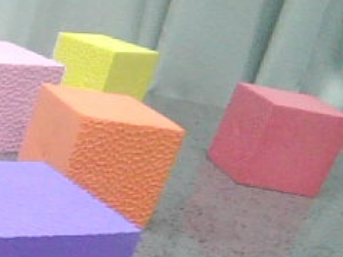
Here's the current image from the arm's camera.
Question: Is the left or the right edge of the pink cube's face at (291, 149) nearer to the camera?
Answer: Left.

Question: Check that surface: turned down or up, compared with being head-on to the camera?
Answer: Down.

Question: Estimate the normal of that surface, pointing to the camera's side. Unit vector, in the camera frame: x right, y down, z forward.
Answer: x=0.32, y=0.32, z=-0.89

